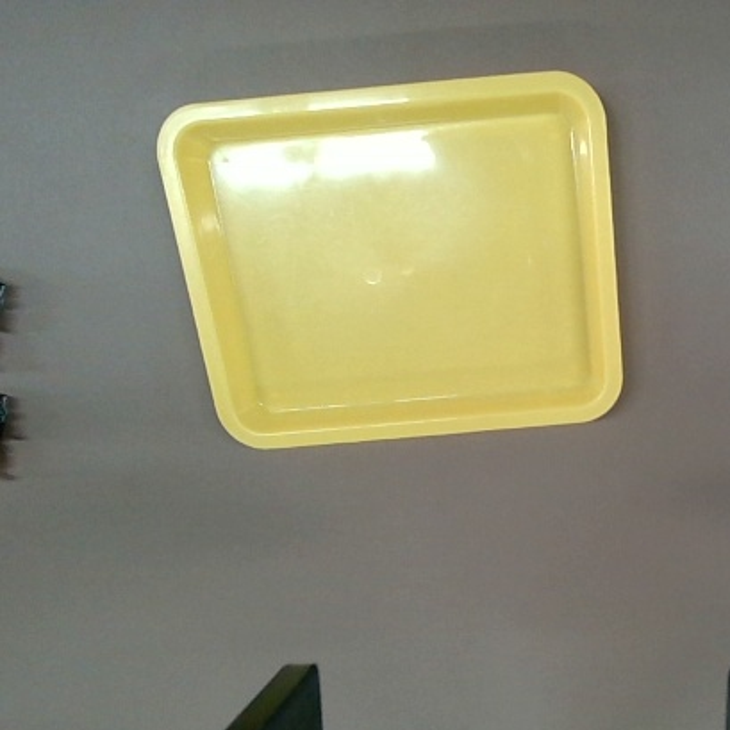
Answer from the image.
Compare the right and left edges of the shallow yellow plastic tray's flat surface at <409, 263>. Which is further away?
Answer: the left edge
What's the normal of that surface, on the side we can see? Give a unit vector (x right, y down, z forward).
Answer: x=-0.27, y=0.19, z=-0.94
